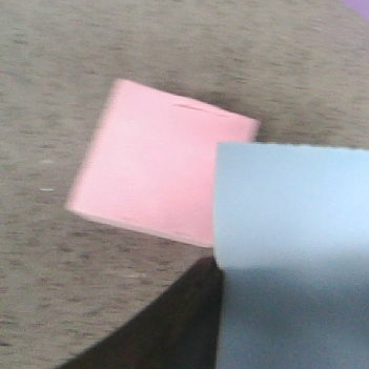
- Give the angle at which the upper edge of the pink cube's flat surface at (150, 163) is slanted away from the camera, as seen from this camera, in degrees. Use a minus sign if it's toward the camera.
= 11
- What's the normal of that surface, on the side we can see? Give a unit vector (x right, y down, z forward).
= [0.02, -0.15, -0.99]
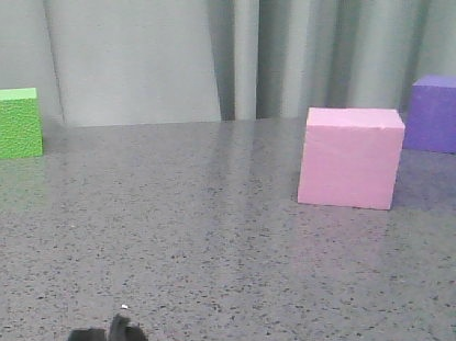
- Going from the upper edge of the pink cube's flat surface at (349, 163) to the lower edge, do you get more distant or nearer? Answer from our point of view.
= more distant
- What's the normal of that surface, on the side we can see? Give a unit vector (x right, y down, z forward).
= [-0.16, 0.31, -0.94]
